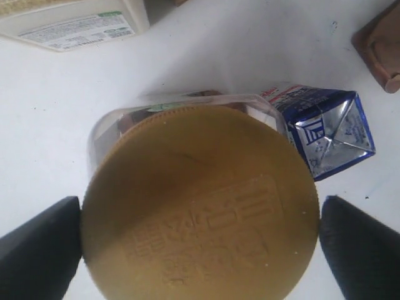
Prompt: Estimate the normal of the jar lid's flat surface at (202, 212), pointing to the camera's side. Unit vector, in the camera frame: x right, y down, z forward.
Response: x=0.13, y=0.21, z=-0.97

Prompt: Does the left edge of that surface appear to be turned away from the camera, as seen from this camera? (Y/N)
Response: N

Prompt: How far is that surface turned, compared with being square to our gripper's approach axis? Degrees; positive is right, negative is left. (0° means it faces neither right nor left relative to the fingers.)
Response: 7

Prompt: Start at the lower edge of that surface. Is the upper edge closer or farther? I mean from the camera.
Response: closer

